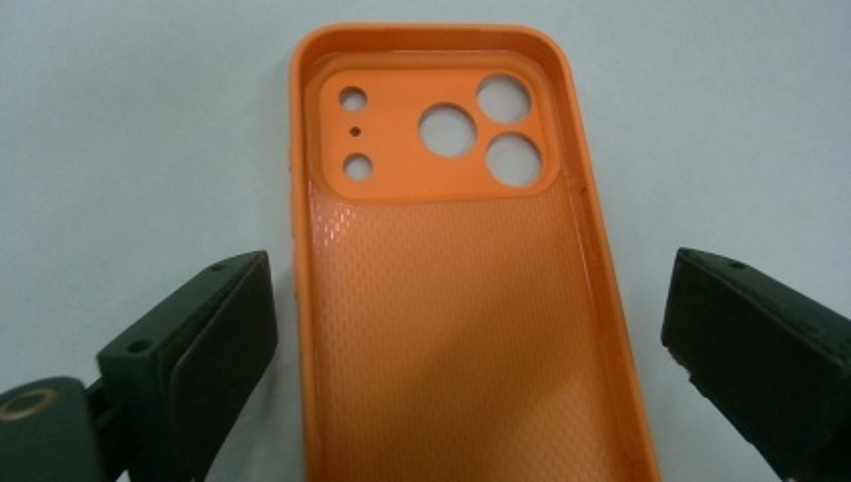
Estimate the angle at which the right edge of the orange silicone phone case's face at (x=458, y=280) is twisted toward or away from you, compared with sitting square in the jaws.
8 degrees away
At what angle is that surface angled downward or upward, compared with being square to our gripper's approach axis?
33 degrees up
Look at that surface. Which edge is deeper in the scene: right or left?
right
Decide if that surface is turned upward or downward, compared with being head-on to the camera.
up
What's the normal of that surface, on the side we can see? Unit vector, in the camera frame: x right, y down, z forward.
x=0.15, y=-0.26, z=-0.95
